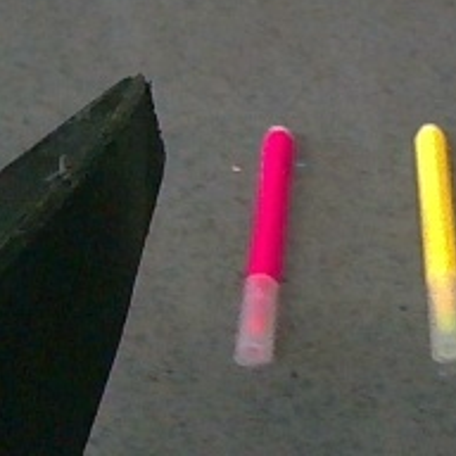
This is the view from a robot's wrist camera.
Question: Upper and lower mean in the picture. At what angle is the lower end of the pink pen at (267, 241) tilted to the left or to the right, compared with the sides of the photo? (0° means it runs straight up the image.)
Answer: left by 7°

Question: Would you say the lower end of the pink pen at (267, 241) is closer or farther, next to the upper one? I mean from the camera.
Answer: closer

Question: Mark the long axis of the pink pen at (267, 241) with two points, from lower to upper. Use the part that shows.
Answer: (251, 365) and (282, 127)

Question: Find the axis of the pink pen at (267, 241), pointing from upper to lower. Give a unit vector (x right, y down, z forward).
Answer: x=-0.11, y=0.72, z=-0.68

